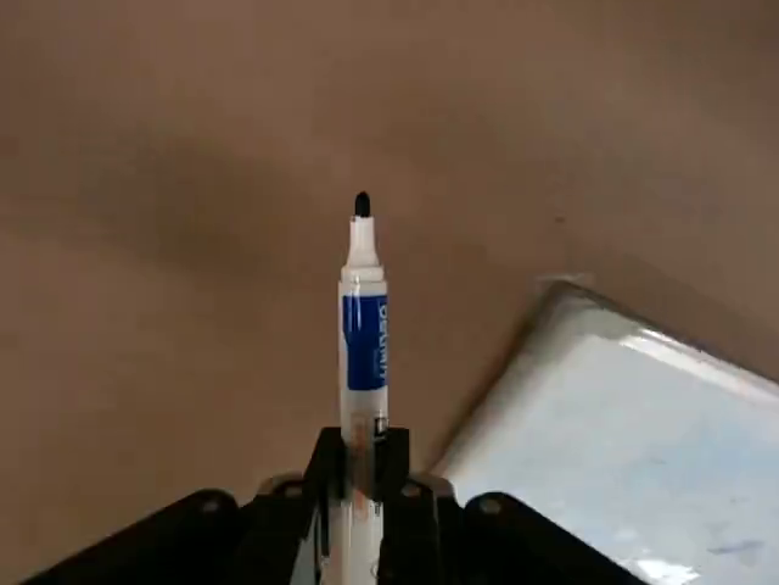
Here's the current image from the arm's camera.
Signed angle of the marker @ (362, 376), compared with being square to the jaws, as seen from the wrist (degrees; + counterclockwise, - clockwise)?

-1

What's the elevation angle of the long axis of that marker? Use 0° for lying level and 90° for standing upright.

25°

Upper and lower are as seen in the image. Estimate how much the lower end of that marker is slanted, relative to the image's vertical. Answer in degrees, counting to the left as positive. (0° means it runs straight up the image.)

0

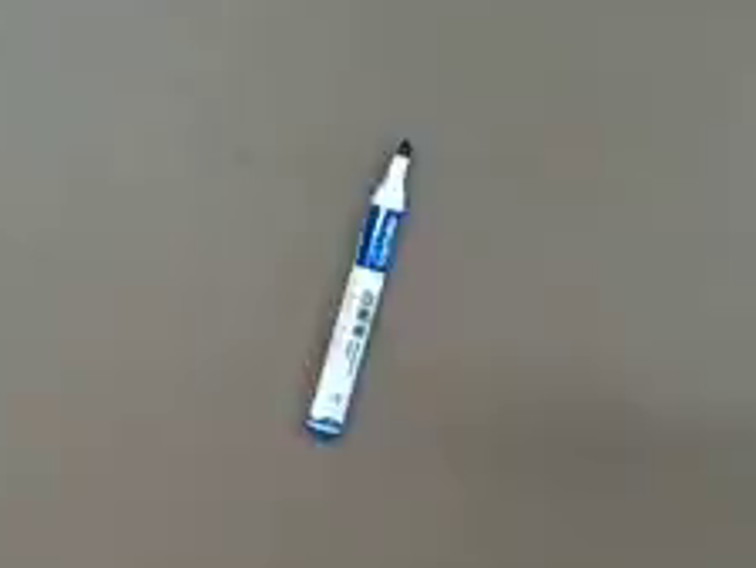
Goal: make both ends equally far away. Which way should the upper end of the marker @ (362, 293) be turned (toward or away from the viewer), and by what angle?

turn it 1° toward the viewer

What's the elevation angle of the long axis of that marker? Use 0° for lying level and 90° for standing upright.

2°

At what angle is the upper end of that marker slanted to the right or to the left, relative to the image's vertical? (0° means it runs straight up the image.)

16° right

